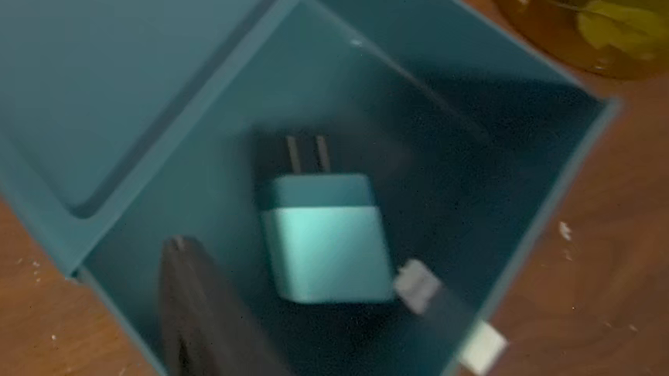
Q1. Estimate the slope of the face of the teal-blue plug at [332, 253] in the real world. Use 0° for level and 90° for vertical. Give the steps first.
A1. Normal (right, down, forward): x=0.33, y=0.02, z=-0.94
Up: x=0.37, y=-0.15, z=-0.92
Result: 10 degrees.

